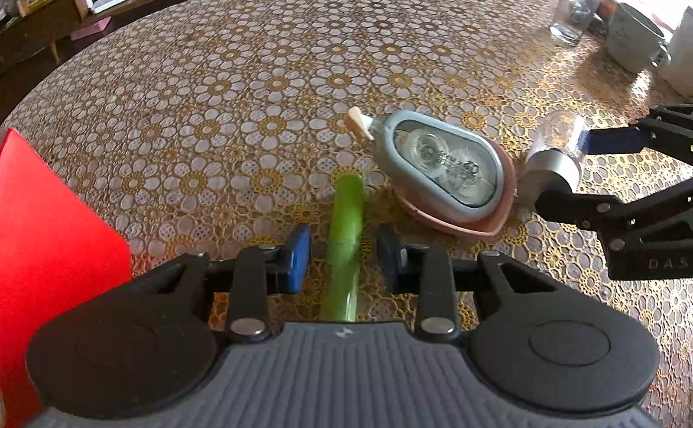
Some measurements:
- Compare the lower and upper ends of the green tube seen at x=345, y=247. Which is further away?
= the upper end
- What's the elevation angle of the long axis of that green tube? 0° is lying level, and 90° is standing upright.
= 2 deg
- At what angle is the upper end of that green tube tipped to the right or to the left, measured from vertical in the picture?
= 6 deg to the right
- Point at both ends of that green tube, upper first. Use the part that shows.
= x=352, y=172 and x=337, y=322
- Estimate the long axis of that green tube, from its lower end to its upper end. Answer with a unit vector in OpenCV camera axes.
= [0.08, -0.87, 0.49]
